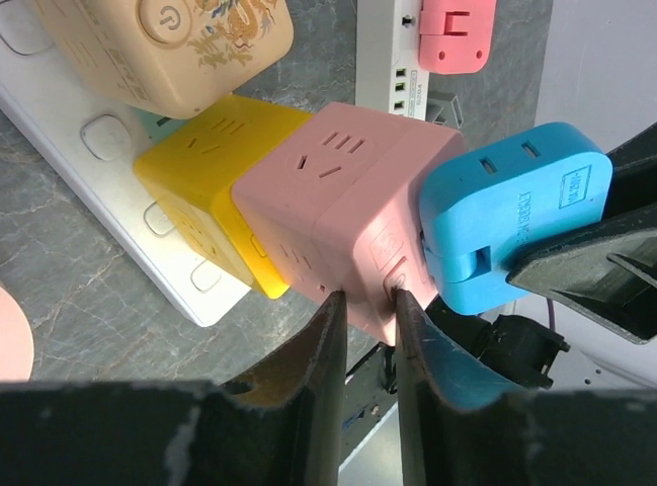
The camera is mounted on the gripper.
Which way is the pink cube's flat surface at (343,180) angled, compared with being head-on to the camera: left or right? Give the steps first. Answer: Normal (right, down, forward): [-0.33, -0.62, -0.71]
Result: left
